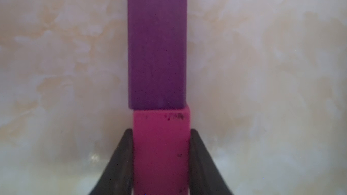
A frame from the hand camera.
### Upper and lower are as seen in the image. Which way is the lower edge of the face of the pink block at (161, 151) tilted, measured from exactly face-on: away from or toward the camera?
Away from the camera

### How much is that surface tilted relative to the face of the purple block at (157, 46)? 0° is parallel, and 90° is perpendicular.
0°

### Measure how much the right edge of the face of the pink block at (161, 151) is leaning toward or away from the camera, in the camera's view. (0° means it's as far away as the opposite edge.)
3° away from the camera

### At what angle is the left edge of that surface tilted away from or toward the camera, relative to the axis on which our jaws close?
2° toward the camera

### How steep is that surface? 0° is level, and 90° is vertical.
2°

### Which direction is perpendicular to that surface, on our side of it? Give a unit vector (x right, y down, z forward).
(0.10, 0.33, -0.94)

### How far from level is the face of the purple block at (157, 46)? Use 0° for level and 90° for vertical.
2°

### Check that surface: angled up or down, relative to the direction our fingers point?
Up

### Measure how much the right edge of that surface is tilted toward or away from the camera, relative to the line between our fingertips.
3° away from the camera

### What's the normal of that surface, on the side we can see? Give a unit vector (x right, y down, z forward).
(0.11, 0.33, -0.94)

